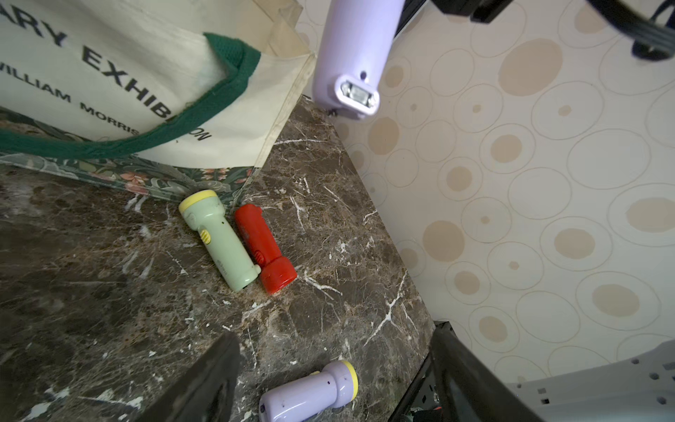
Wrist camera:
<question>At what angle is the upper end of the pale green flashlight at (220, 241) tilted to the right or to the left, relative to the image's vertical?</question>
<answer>30 deg left</answer>
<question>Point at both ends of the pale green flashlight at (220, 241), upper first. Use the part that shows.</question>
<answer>(193, 194) and (246, 285)</answer>
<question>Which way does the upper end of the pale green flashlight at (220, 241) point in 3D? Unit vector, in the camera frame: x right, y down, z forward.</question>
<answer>x=-0.53, y=-0.85, z=-0.01</answer>
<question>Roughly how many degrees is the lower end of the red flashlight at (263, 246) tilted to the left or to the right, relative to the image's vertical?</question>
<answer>27 deg right</answer>
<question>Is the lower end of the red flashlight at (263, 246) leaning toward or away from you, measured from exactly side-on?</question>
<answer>toward</answer>
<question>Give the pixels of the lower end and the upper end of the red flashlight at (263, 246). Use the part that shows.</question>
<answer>(284, 287) and (242, 206)</answer>
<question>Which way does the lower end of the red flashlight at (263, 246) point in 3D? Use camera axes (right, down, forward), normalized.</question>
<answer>x=0.54, y=0.81, z=-0.24</answer>
